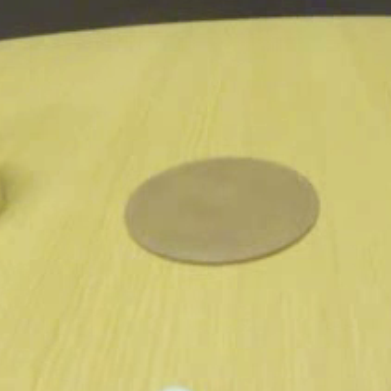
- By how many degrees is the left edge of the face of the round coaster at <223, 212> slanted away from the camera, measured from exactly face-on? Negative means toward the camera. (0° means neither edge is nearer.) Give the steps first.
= Normal (right, down, forward): (-0.10, -0.83, -0.54)
Result: 7
